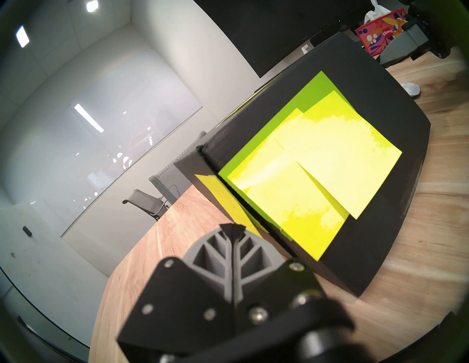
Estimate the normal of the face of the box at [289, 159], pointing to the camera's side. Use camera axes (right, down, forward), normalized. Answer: [0.12, -0.20, -0.97]
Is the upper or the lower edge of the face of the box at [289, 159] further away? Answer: Upper
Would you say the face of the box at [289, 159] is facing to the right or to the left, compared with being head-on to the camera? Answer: Right
